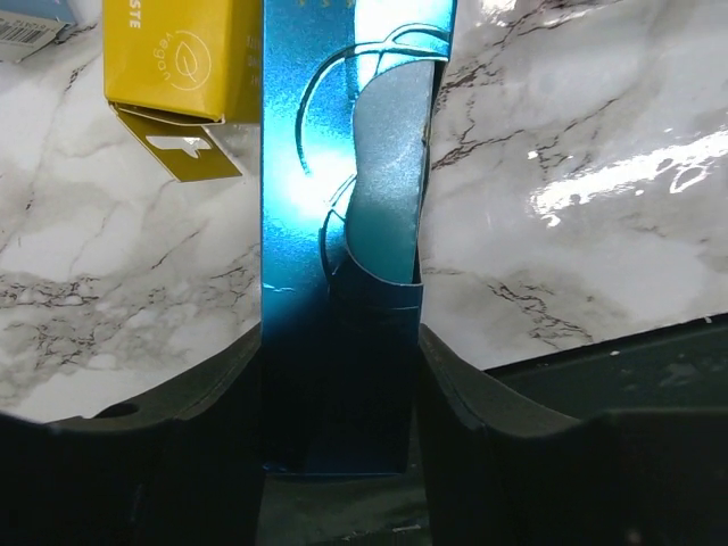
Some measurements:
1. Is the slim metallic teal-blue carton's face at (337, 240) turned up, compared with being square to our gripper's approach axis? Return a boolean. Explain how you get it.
Normal (right, down, forward): (0.02, 0.20, -0.98)
Fingers: (0.00, -0.76, 0.65)
Result: True
